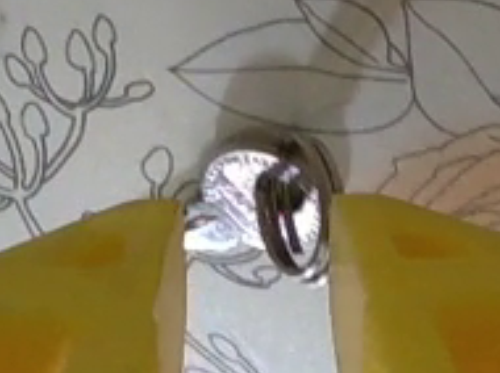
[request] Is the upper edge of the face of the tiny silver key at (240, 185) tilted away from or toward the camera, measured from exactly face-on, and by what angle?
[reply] toward by 40 degrees
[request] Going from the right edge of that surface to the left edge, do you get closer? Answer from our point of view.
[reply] nope
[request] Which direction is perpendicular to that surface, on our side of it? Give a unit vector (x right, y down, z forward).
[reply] (-0.34, 0.60, -0.72)
